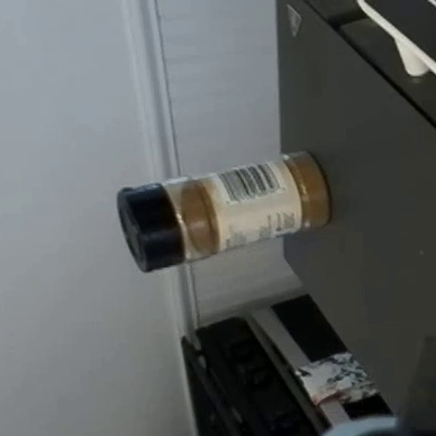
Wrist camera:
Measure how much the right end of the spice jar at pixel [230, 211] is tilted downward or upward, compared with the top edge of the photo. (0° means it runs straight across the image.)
Upward by 16 degrees

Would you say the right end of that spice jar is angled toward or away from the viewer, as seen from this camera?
Away from the viewer

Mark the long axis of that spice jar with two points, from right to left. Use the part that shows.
[327, 182] and [126, 241]

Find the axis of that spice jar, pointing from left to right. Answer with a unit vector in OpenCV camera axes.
x=0.93, y=-0.30, z=0.20

